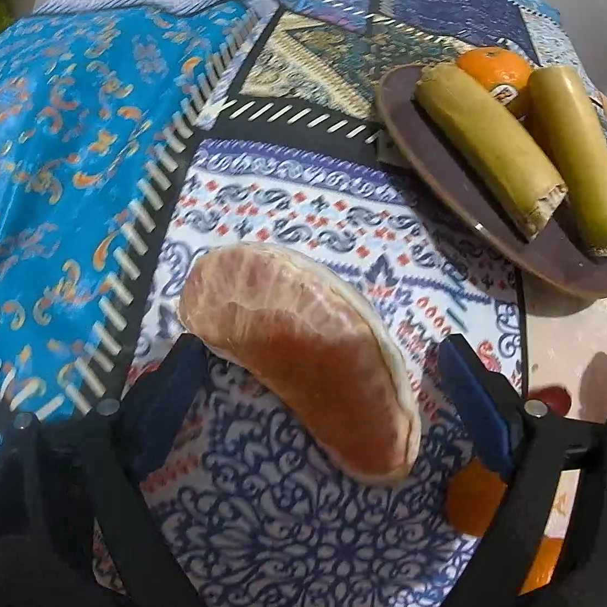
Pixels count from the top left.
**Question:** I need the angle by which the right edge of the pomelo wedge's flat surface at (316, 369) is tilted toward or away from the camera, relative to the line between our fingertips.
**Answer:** 14° toward the camera

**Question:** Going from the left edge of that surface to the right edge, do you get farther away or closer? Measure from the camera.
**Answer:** closer

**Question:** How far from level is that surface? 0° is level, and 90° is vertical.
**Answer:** 32°

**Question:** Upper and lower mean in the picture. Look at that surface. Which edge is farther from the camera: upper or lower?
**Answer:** the lower edge

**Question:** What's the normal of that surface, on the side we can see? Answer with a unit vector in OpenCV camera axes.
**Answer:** (-0.28, 0.11, -0.96)

